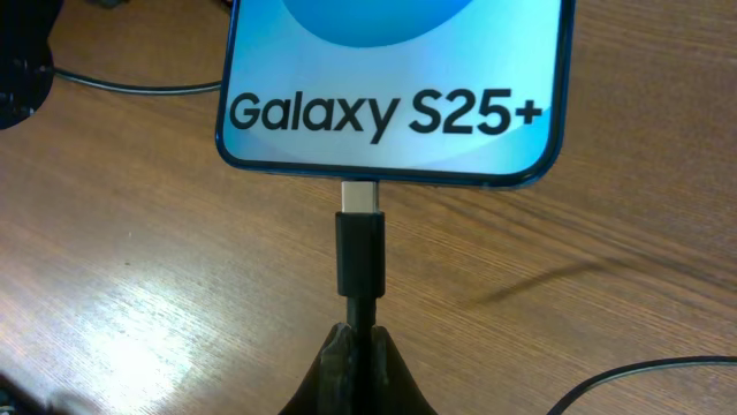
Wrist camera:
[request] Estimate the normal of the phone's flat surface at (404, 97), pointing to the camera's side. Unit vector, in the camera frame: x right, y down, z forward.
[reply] (-0.28, -0.08, -0.96)
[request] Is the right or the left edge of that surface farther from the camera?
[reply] left
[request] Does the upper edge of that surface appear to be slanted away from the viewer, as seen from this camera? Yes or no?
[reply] yes
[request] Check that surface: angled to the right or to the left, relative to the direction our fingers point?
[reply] left
